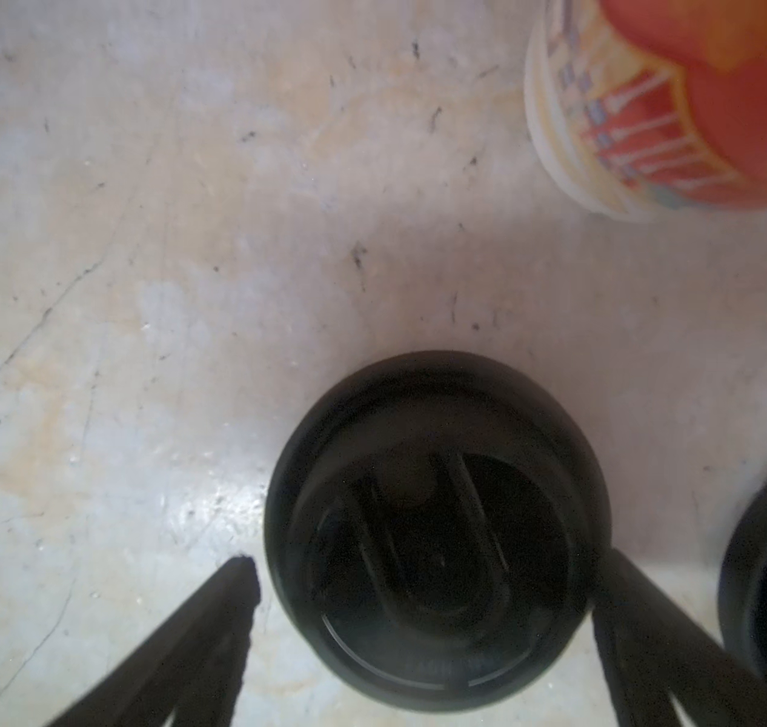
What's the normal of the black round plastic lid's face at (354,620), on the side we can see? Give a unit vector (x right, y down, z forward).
[-0.08, 0.17, -0.98]
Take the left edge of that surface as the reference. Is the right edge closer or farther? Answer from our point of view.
closer
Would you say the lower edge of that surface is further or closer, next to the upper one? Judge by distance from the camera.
further
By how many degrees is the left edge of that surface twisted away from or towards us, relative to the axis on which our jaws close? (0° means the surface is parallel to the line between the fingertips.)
1 degree towards
